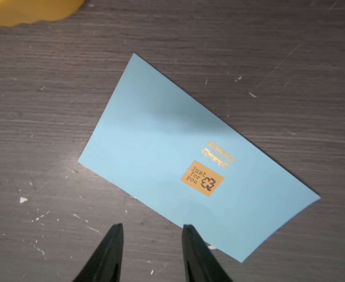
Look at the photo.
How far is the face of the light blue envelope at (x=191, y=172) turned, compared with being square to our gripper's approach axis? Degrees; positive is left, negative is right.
4
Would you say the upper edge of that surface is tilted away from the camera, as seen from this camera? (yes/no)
No.
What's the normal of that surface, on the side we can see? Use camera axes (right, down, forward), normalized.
(0.01, 0.35, -0.94)
